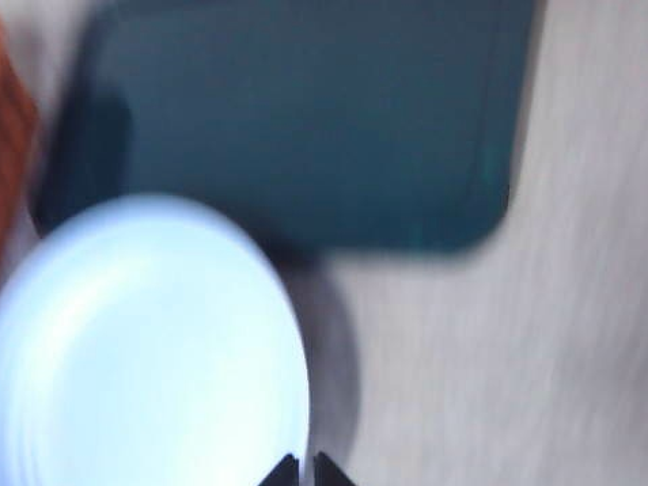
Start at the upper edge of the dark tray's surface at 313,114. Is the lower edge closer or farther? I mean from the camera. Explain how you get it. Normal (right, down, forward): [-0.43, -0.33, -0.84]
Result: Closer.
